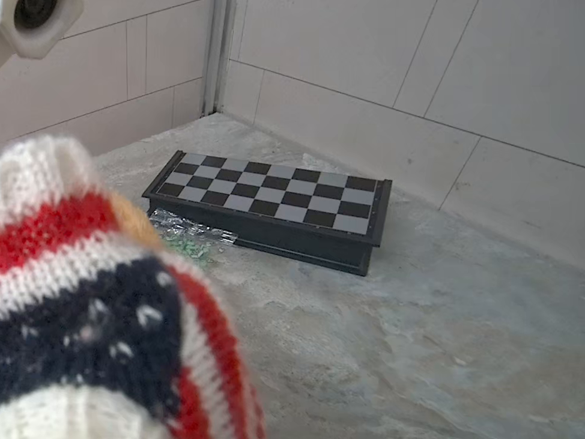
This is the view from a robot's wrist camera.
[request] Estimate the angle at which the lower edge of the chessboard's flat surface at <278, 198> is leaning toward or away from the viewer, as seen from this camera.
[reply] 58 deg toward
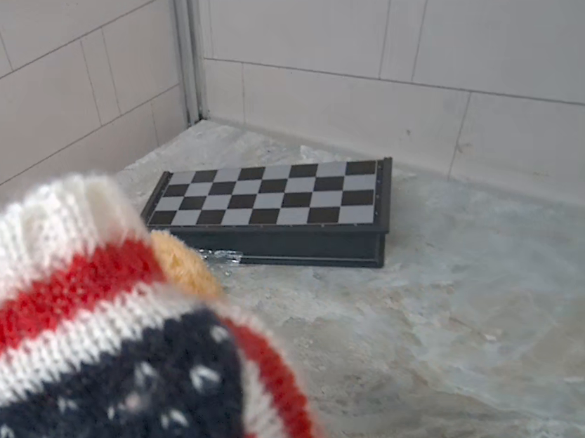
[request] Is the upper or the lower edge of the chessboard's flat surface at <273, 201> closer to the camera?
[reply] lower
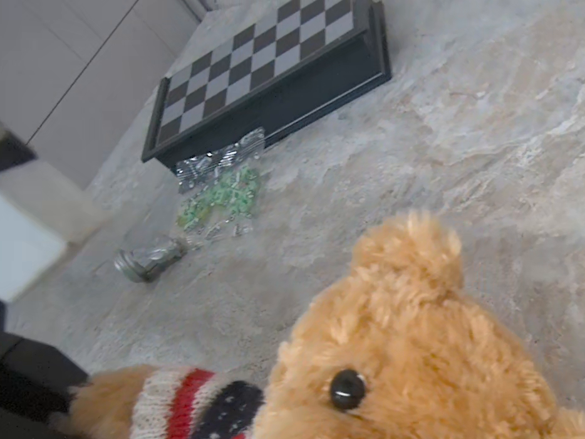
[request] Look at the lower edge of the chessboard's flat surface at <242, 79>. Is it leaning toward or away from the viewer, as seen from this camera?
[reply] toward
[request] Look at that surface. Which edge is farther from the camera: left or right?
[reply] left
